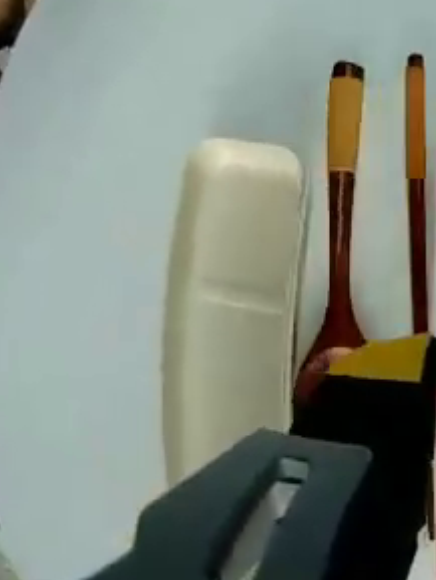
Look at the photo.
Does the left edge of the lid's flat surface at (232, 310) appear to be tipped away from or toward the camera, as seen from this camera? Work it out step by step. Normal (right, down, forward): x=-0.33, y=-0.02, z=-0.94
Result: away
